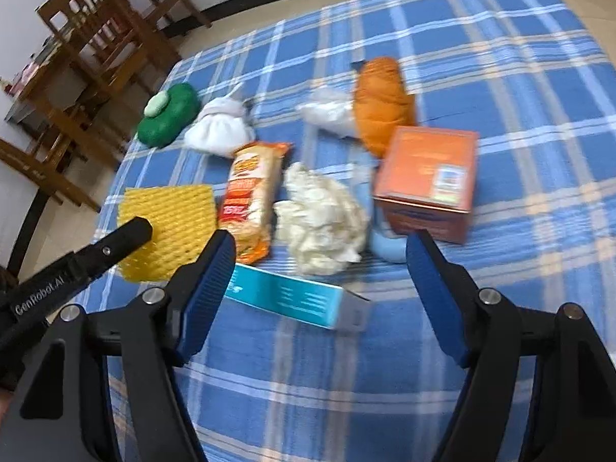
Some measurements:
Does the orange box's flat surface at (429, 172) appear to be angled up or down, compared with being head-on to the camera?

Up

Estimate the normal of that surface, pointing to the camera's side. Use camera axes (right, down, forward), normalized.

[-0.40, -0.32, -0.86]

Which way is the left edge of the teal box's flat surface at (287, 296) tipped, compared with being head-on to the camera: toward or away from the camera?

Away

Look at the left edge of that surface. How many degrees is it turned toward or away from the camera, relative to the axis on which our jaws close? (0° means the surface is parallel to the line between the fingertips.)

Away by 25°

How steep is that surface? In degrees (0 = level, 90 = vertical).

7°

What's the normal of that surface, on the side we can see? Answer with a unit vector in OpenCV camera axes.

[-0.45, -0.25, -0.86]

